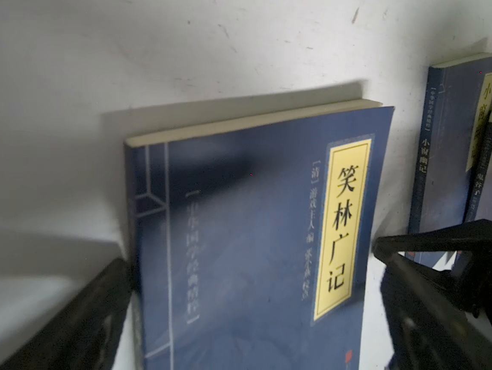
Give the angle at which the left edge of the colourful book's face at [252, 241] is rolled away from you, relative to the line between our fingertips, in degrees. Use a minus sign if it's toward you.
-33
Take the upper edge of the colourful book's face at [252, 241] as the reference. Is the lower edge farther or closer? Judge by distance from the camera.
Farther
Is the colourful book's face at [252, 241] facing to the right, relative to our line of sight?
Yep
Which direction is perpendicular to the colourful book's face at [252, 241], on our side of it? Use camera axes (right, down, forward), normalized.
[0.54, 0.40, -0.74]
